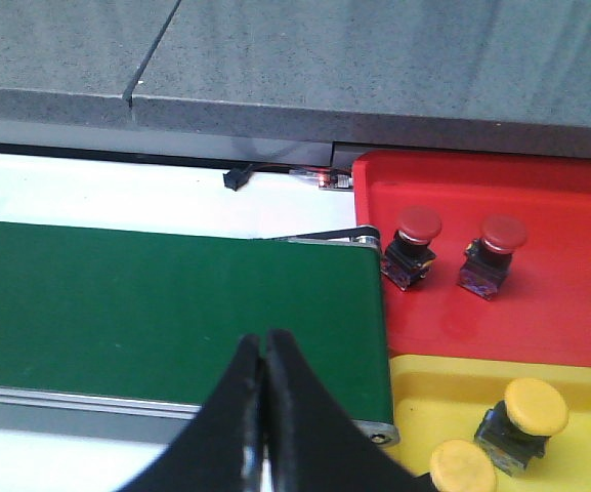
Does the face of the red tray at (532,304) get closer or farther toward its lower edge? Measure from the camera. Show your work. Normal (right, down, forward): [0.05, -0.67, -0.74]
Result: closer
